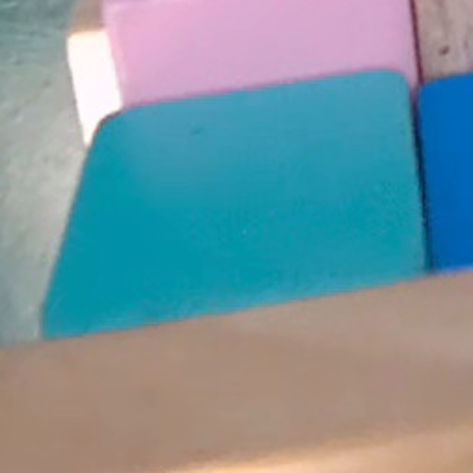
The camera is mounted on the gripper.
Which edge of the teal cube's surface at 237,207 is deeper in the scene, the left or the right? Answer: the left edge
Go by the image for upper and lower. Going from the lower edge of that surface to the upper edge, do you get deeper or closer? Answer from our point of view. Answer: deeper
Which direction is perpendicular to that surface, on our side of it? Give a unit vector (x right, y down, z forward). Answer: [-0.17, -0.73, -0.66]
